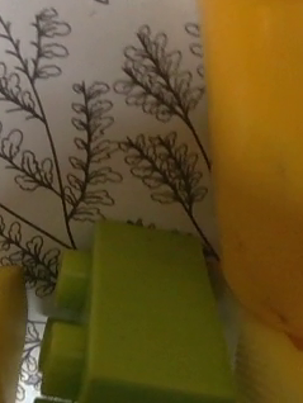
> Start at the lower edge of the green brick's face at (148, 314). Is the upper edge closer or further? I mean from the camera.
further
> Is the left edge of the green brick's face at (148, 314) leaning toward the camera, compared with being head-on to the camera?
yep
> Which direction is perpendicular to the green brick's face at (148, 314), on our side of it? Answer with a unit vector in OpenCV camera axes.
(0.21, -0.81, -0.54)
